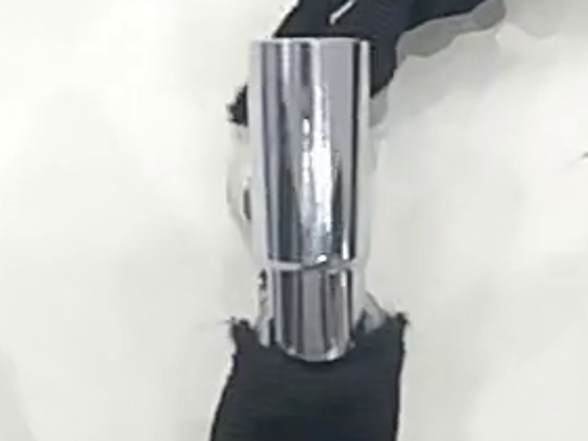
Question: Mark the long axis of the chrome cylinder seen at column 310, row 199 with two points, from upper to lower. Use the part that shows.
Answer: column 308, row 38 and column 312, row 360

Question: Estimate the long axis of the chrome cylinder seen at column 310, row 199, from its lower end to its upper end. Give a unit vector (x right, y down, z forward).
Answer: [-0.01, -1.00, -0.01]

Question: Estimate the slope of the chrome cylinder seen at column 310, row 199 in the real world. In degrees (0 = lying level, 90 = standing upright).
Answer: 20 degrees

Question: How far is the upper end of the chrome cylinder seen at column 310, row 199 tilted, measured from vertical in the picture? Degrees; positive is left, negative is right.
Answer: 1

